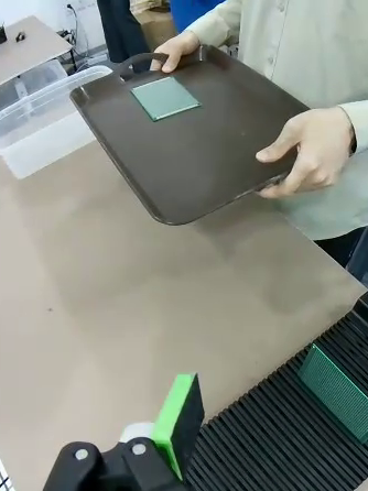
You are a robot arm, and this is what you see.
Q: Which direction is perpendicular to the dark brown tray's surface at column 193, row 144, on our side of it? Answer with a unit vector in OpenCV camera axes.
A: [-0.12, -0.61, -0.78]
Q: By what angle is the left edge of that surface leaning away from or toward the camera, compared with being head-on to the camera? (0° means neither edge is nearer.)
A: away by 7°
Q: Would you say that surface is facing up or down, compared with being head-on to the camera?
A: up
